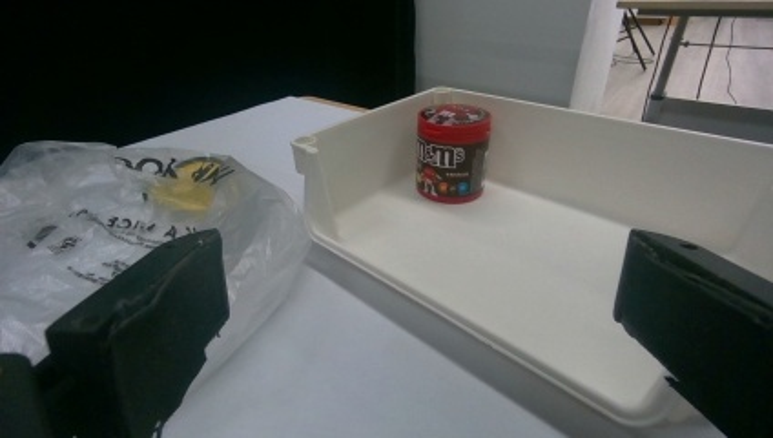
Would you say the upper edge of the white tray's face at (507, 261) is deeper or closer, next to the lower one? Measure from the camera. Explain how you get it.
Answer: Normal (right, down, forward): (-0.04, -0.83, -0.55)
Result: Deeper.
